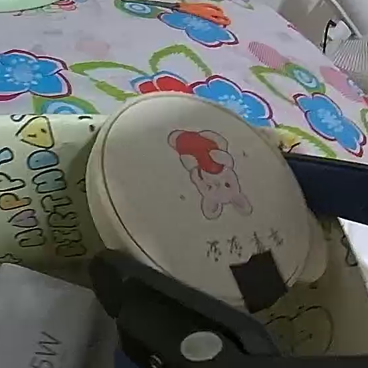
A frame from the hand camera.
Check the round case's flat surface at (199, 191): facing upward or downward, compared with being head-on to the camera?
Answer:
up
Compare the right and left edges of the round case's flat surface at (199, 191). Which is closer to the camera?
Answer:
left
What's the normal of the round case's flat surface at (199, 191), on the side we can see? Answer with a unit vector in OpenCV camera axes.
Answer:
(0.37, -0.57, -0.73)
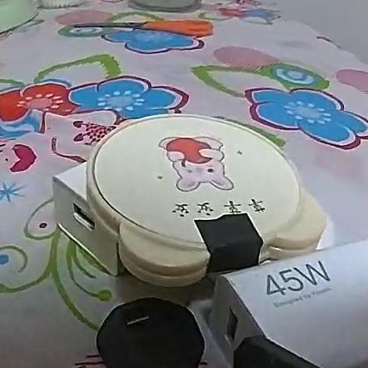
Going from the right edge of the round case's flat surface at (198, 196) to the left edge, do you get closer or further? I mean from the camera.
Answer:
closer
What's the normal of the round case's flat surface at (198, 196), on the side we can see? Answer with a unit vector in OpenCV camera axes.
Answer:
(0.12, -0.77, -0.63)
